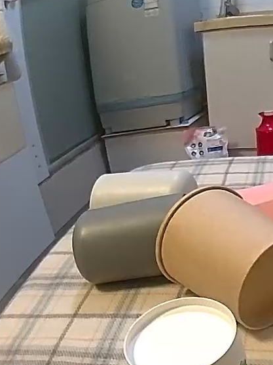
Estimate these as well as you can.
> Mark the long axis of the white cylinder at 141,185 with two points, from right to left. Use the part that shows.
195,177 and 87,195
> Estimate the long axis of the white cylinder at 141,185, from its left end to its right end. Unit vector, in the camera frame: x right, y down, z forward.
x=0.94, y=-0.13, z=-0.33
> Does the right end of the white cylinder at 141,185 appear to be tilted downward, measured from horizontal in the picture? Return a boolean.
False
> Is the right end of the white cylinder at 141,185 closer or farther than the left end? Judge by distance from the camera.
Closer
